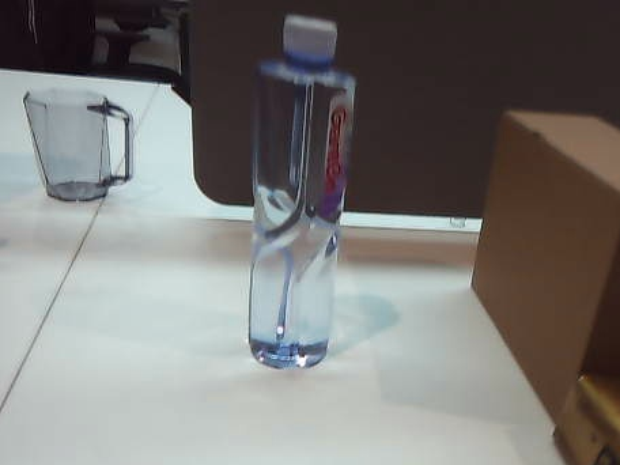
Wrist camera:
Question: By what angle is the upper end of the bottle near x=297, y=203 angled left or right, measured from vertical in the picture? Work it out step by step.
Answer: Ends: upper x=311, y=18; lower x=285, y=368
Result: right by 4 degrees

